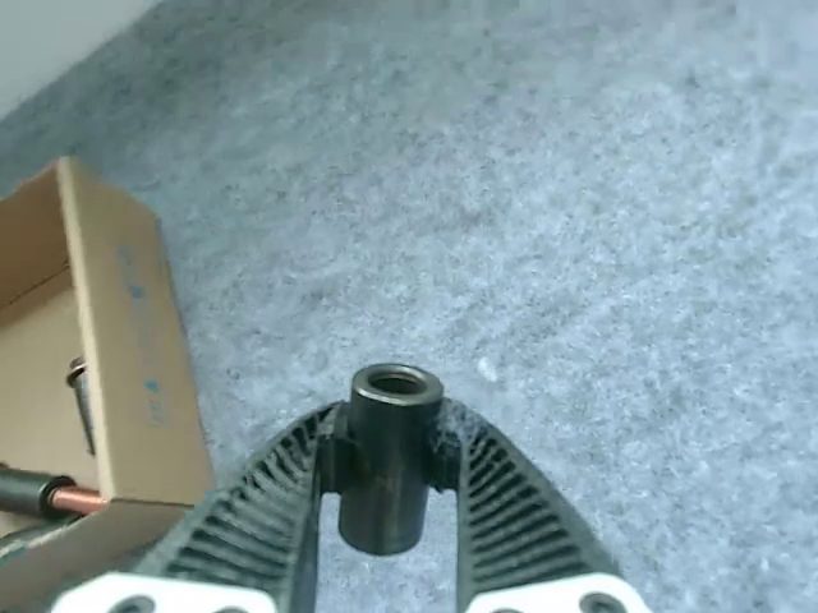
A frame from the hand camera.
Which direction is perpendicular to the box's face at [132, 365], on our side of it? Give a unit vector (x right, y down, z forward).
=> [0.86, -0.48, -0.16]
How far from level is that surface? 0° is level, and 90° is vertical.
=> 90 degrees
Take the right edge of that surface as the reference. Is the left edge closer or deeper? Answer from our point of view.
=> closer
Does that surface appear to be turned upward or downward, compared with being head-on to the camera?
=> upward
